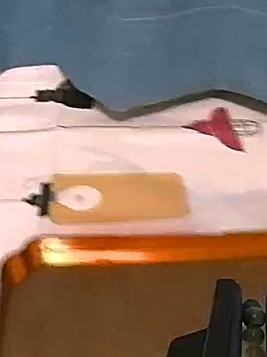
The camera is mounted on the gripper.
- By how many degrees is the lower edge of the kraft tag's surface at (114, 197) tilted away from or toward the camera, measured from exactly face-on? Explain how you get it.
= Normal (right, down, forward): [0.02, -0.78, -0.63]
Result: Toward by 49 degrees.
